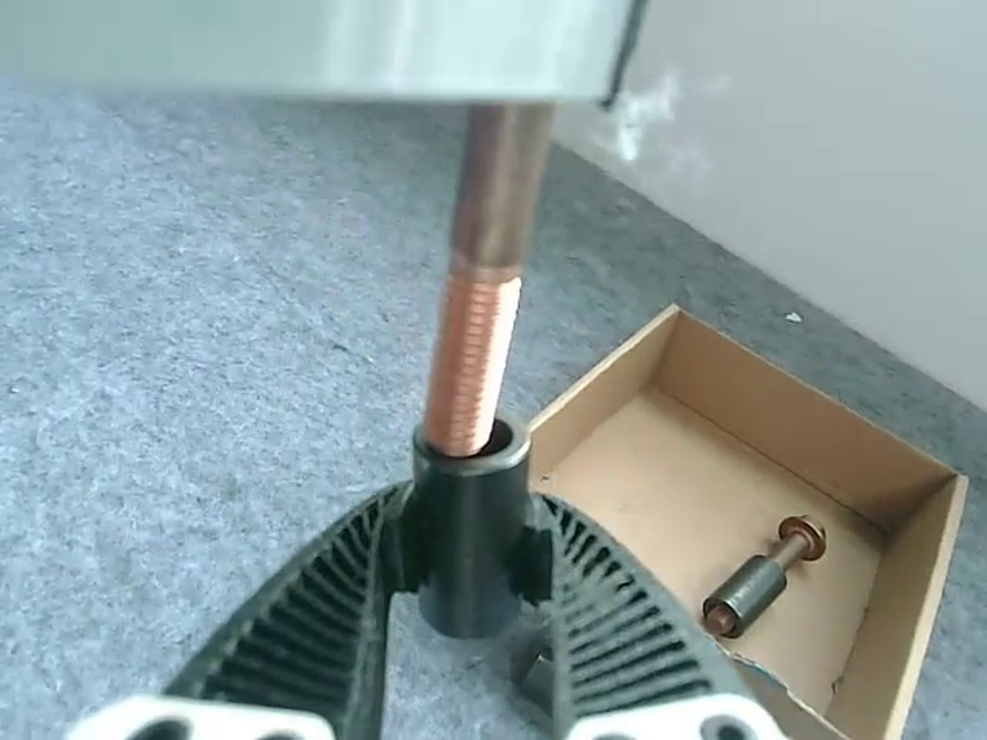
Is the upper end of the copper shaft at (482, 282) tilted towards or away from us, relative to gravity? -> away from us
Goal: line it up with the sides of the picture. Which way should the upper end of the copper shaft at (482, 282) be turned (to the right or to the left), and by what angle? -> turn it to the left by 11°
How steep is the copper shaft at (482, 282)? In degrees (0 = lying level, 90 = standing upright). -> 73°
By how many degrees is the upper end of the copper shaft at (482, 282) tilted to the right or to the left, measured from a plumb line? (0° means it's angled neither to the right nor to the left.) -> to the left by 1°
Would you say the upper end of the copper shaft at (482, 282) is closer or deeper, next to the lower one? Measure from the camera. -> closer
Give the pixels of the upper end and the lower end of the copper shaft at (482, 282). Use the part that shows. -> (517, 98) and (450, 455)
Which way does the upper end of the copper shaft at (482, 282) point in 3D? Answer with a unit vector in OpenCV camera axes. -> (0.18, -0.89, -0.42)
